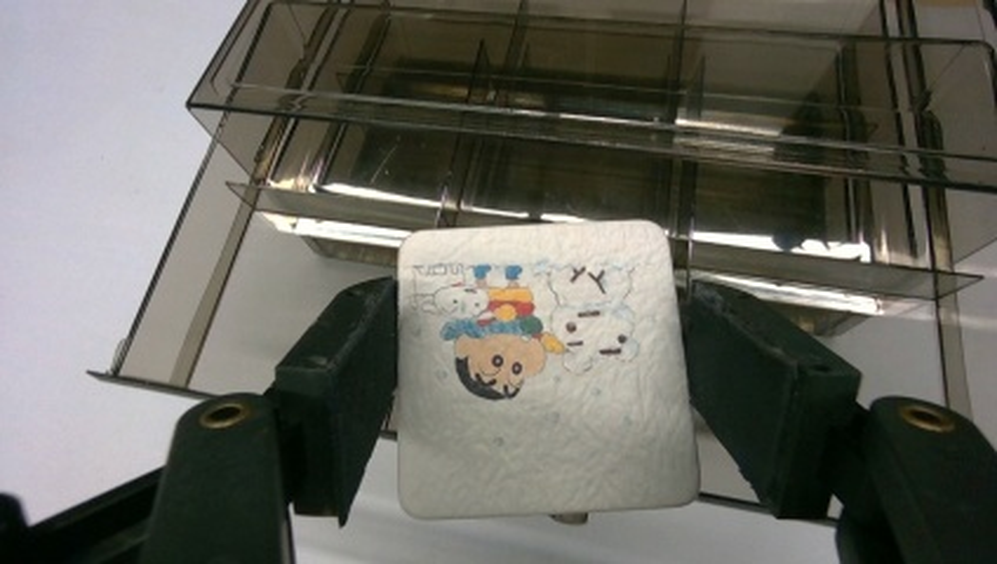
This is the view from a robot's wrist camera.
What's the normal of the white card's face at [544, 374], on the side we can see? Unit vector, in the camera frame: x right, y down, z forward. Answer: x=-0.02, y=-0.24, z=-0.97
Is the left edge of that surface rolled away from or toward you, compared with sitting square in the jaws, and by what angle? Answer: 2 degrees away from me
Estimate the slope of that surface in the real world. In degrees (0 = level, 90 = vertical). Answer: 11 degrees
